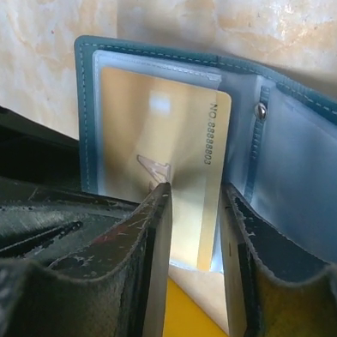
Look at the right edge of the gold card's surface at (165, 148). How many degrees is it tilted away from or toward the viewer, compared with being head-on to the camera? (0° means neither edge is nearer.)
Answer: Toward by 27 deg.
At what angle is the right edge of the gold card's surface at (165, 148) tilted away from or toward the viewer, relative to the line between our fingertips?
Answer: Toward by 19 deg.
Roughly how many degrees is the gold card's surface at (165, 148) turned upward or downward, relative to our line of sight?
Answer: Down by 27 deg.
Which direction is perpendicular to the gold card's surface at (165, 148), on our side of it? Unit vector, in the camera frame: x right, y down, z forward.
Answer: x=-0.40, y=0.46, z=-0.79
